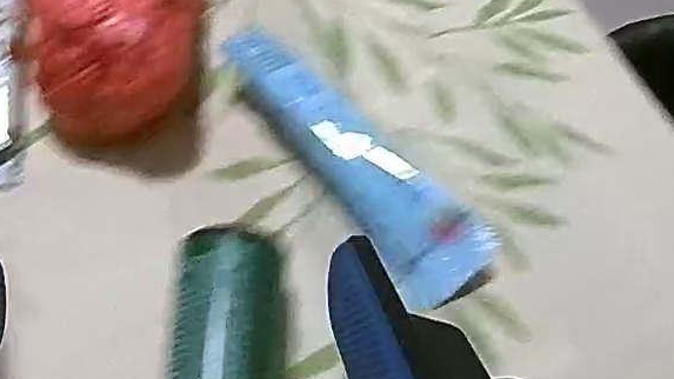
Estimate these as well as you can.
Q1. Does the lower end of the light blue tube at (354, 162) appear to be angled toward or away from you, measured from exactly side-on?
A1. Toward.

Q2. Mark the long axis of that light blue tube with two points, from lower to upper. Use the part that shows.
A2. (473, 290) and (232, 36)

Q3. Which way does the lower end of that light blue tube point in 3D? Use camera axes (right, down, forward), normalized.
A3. x=0.64, y=0.70, z=-0.33

